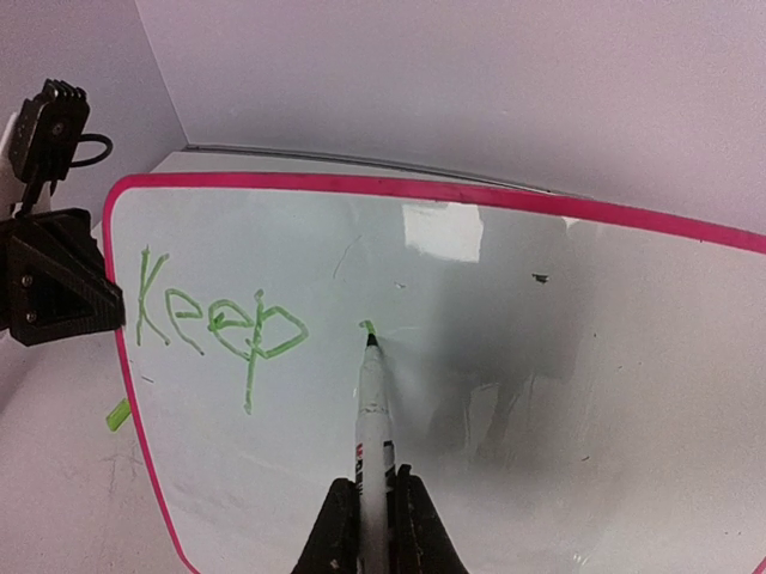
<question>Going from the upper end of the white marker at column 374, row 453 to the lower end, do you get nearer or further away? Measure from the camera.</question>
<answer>nearer</answer>
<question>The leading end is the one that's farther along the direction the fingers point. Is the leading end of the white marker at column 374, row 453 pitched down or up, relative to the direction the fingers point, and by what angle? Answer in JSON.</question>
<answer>{"direction": "down", "degrees": 4}</answer>
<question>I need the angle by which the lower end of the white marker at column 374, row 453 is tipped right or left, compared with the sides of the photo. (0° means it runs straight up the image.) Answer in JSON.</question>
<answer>{"direction": "right", "degrees": 1}</answer>
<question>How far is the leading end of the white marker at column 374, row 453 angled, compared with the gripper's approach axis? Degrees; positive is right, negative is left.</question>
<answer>-1</answer>
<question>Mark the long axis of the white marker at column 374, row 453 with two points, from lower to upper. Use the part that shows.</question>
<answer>column 377, row 573 and column 372, row 333</answer>
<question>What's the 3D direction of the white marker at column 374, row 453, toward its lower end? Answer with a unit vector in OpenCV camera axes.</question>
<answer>(0.03, 0.38, -0.92)</answer>
